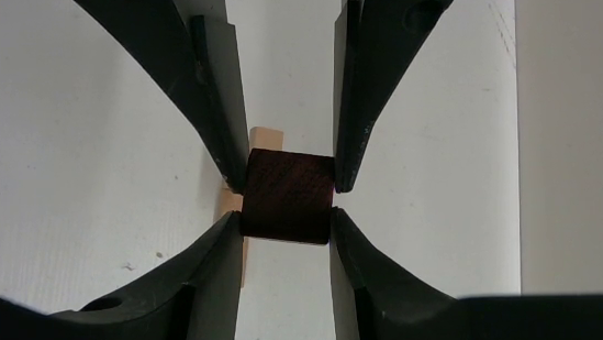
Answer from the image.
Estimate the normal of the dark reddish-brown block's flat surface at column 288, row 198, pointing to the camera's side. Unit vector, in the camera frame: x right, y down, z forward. (0.04, -0.12, -0.99)
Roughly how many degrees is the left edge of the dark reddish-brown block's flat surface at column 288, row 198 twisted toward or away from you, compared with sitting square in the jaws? Toward me by 3 degrees
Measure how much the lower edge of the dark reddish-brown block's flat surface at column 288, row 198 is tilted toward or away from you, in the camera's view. Toward me by 3 degrees
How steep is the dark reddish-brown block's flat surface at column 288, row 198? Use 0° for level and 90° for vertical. 25 degrees
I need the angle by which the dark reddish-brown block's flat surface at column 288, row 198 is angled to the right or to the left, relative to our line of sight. 0 degrees
